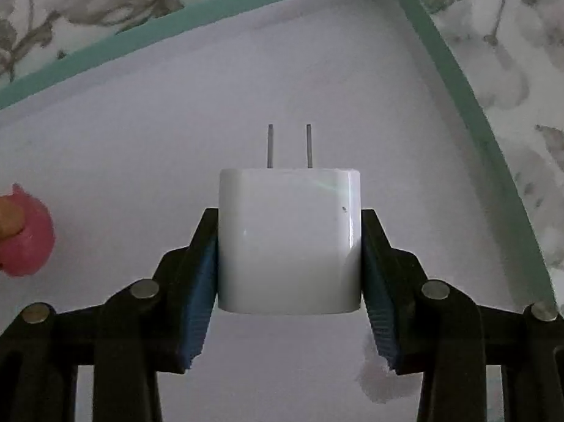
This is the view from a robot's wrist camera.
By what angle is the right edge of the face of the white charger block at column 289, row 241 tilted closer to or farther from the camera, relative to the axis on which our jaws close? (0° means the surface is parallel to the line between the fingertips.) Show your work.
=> Normal (right, down, forward): [-0.01, -0.02, -1.00]
Line between the fingertips: [1.00, 0.00, 0.00]
Result: 1° closer
